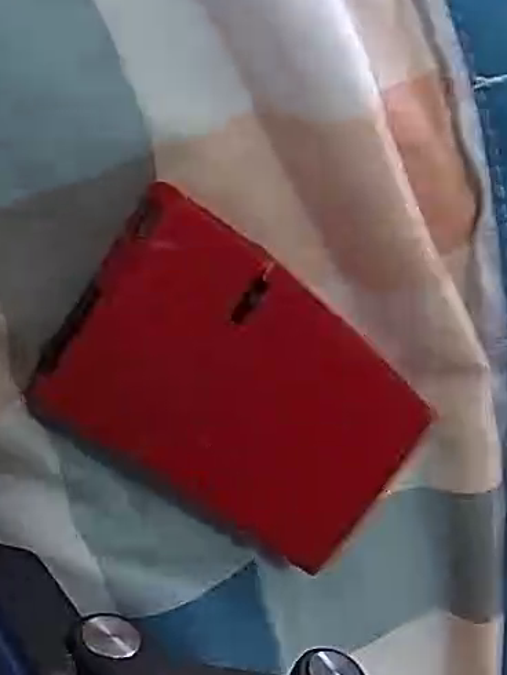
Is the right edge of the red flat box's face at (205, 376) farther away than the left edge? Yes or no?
Yes
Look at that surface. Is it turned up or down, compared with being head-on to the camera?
Down
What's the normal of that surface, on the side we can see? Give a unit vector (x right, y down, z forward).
[0.50, 0.31, -0.81]
